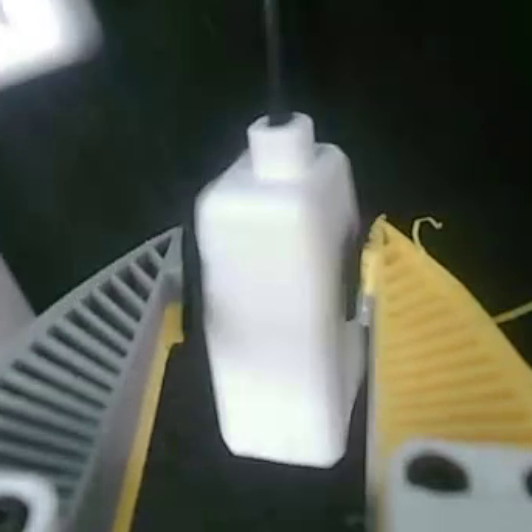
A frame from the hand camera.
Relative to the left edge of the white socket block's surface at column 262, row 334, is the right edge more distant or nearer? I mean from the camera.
Nearer

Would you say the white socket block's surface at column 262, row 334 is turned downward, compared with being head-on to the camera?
Yep

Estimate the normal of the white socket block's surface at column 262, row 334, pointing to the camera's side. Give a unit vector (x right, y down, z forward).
x=-0.26, y=0.46, z=-0.85

